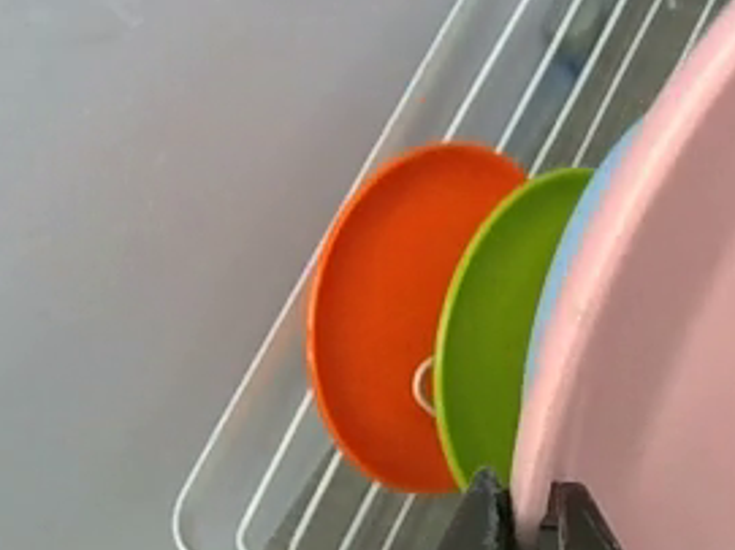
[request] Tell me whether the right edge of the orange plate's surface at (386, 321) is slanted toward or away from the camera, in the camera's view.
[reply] away from the camera
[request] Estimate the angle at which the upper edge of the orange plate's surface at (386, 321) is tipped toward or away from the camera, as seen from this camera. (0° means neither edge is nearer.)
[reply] 6 deg toward the camera
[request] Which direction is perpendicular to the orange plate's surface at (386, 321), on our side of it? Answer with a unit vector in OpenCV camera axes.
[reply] x=0.48, y=0.06, z=-0.87
